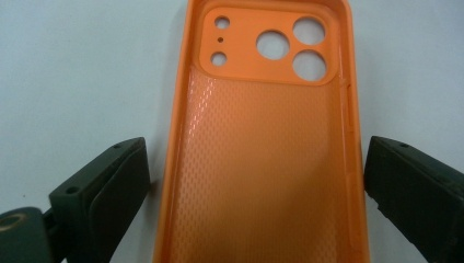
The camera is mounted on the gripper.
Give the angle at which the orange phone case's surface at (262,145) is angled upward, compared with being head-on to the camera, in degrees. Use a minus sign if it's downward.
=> 12
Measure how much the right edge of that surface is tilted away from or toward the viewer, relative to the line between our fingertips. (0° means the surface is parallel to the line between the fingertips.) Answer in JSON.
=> {"direction": "away", "degrees": 1}
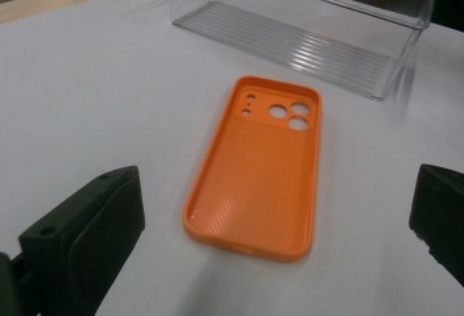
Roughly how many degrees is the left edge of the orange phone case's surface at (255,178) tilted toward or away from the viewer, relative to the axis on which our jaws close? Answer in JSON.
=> {"direction": "toward", "degrees": 6}
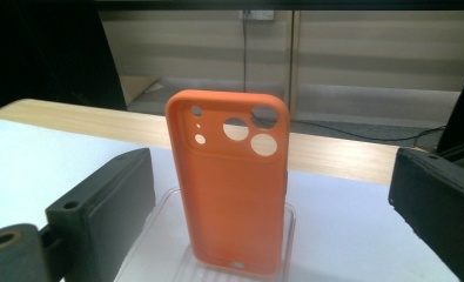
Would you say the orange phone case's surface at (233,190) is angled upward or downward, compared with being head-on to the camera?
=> Down.
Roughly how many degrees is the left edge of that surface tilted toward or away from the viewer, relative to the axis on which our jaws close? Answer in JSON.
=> {"direction": "away", "degrees": 12}
